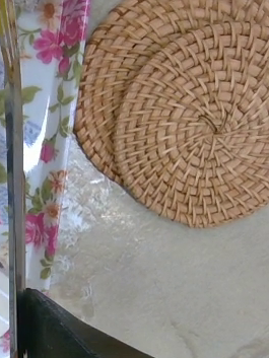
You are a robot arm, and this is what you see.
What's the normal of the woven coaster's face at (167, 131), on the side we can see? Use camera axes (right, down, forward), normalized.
x=0.32, y=0.15, z=-0.93
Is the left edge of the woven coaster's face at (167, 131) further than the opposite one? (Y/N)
N
